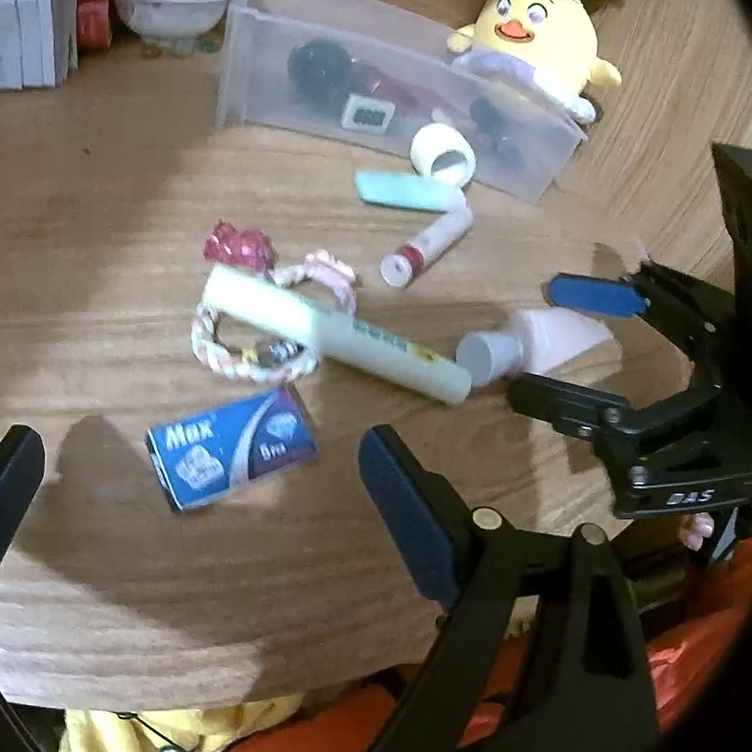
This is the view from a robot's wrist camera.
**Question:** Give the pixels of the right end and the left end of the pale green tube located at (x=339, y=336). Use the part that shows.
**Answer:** (x=468, y=393) and (x=207, y=282)

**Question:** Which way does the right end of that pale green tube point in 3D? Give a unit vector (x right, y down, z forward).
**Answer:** x=0.86, y=0.36, z=0.37

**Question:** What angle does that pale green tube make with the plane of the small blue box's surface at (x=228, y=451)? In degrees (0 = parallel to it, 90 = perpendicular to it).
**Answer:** 4 degrees

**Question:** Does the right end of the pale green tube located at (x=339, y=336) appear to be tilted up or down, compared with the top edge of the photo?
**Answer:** down

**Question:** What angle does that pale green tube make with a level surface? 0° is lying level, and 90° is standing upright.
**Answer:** 5 degrees

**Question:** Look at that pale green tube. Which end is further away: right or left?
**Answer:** right

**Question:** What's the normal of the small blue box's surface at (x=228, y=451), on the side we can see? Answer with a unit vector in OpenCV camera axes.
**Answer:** x=0.44, y=-0.44, z=-0.79

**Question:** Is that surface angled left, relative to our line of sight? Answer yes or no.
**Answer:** no

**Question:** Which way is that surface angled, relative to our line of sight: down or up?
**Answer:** up

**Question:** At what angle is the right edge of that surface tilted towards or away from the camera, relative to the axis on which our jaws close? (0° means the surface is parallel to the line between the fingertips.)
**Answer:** 5 degrees away

